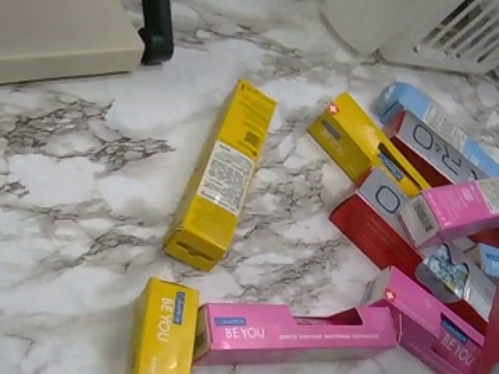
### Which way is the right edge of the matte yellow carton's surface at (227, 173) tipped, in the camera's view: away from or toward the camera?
away

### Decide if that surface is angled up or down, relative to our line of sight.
up

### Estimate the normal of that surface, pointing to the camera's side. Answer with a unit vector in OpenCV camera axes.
x=0.47, y=-0.50, z=-0.72

